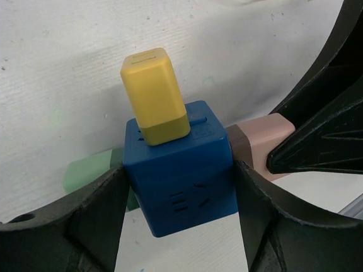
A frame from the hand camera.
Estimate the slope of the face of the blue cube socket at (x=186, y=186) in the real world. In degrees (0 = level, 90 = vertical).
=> 19°
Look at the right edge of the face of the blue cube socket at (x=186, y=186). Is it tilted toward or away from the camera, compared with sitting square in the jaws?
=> away
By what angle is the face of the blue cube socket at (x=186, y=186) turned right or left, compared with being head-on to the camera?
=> right by 11°
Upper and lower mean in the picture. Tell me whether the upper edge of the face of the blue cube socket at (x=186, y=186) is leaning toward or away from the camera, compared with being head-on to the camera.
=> toward
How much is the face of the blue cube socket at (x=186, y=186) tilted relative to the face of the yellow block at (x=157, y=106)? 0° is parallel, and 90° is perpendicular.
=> 2°
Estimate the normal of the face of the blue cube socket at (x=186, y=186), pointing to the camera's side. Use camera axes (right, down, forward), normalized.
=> (0.14, 0.36, -0.92)
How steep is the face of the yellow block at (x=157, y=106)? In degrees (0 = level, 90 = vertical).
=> 19°
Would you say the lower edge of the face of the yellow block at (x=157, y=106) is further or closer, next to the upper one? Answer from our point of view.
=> further
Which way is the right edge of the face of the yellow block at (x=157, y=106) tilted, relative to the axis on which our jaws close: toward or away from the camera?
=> away
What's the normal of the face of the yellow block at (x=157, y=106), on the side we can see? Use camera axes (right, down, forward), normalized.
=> (0.17, 0.39, -0.91)
